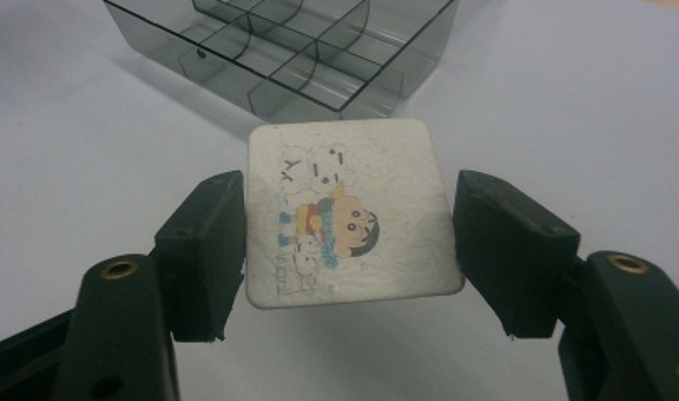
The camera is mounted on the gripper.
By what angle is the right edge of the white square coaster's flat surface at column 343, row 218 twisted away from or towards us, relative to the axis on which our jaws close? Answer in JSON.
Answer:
{"direction": "none", "degrees": 0}
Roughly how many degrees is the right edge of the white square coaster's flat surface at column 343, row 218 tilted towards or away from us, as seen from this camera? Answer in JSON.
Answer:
{"direction": "away", "degrees": 4}
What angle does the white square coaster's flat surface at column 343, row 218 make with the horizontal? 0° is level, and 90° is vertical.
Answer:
12 degrees
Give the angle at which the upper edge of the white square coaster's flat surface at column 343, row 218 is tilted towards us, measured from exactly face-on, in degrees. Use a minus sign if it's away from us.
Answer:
-19
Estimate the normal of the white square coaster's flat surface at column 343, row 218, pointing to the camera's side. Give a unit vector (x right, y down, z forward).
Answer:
(0.05, -0.37, -0.93)
